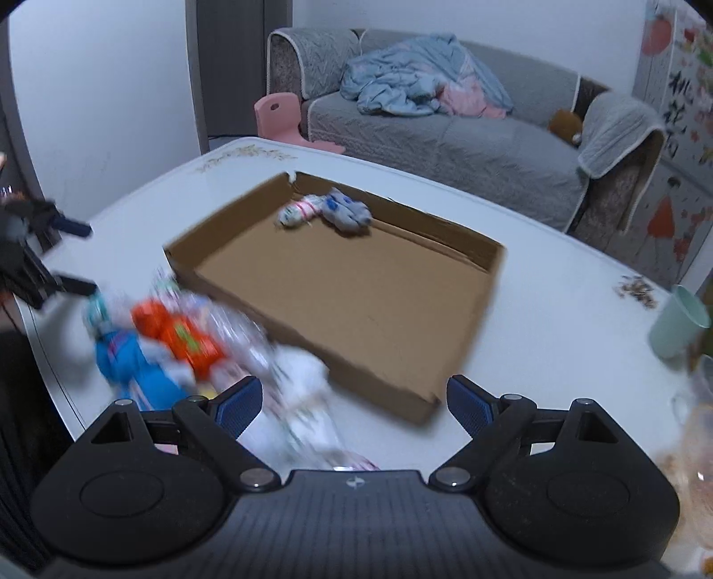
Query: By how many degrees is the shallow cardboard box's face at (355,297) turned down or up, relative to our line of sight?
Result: 44° up
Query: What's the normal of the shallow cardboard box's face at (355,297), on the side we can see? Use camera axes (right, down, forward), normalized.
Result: (0.04, -0.71, -0.70)
